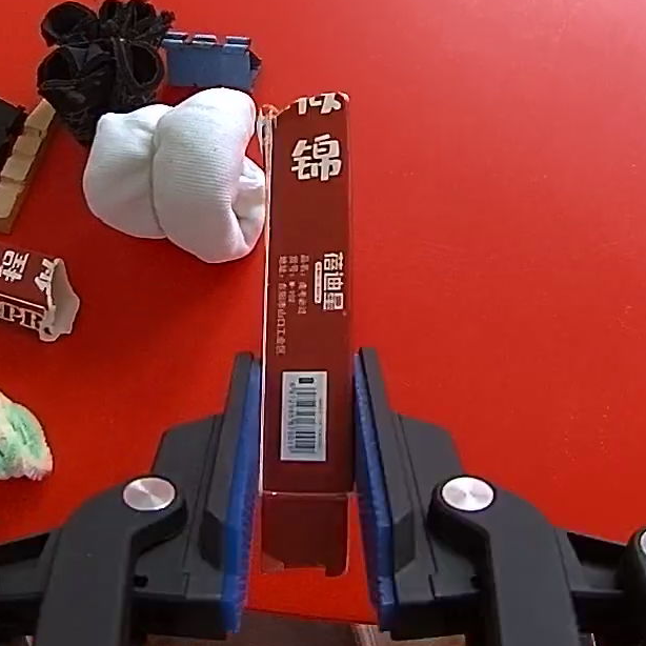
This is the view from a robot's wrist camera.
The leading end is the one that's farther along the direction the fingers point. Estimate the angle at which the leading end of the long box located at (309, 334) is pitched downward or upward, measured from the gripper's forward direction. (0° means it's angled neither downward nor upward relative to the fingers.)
upward by 53°
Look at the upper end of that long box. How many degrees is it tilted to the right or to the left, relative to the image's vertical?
to the right by 1°
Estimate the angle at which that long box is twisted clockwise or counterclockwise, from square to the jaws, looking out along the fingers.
clockwise by 1°
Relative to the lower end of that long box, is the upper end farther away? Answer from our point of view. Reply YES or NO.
YES
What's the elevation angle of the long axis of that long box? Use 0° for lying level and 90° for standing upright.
6°
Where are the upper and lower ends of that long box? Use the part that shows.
(311, 90) and (306, 576)
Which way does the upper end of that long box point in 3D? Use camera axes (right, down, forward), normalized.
(0.00, -0.98, 0.21)
